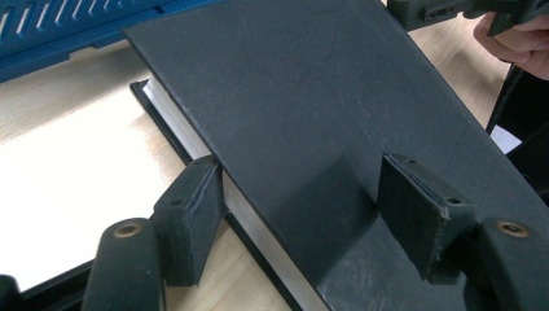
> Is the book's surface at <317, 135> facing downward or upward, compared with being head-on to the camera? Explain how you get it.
Normal (right, down, forward): (0.35, -0.34, -0.87)
Result: up
